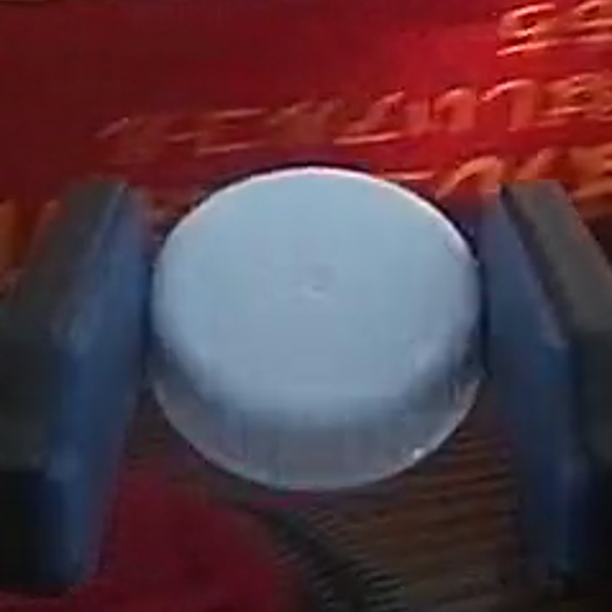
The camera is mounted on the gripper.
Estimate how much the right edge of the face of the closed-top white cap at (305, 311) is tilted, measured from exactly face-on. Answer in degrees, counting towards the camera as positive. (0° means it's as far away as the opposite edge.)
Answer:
1
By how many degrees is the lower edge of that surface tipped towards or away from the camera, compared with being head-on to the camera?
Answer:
29 deg towards
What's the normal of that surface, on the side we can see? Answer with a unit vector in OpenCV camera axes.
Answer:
(-0.02, -0.48, -0.88)
